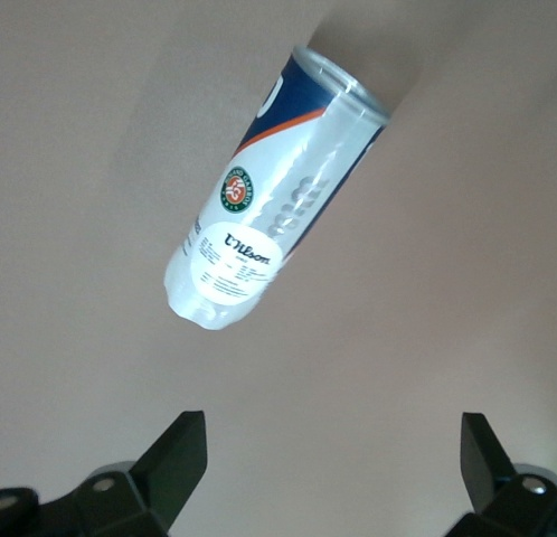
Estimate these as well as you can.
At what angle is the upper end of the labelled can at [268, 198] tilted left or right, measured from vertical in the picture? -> 33 deg right.
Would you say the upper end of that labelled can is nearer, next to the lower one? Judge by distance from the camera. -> Yes.
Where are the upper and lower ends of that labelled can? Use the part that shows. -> [348, 73] and [190, 321]
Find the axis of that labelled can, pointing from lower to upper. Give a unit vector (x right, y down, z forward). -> (0.50, -0.71, -0.49)
